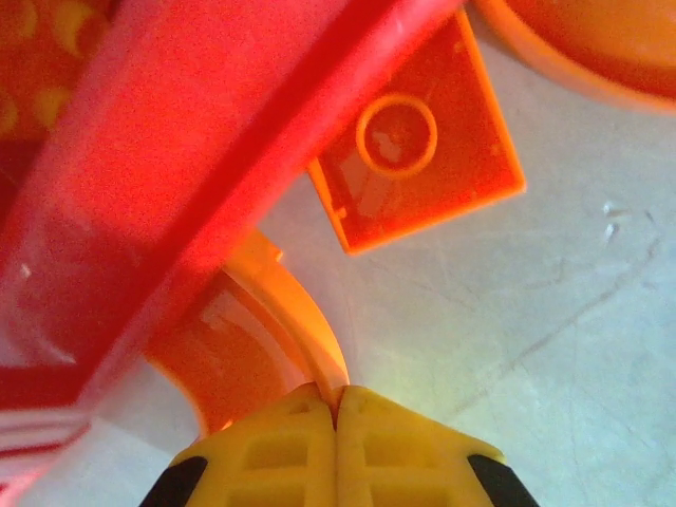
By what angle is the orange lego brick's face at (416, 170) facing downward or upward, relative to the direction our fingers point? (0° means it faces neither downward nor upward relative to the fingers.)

12° up

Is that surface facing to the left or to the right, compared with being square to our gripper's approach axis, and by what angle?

16° left

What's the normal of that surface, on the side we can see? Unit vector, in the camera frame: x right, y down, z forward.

[-0.26, 0.23, -0.94]

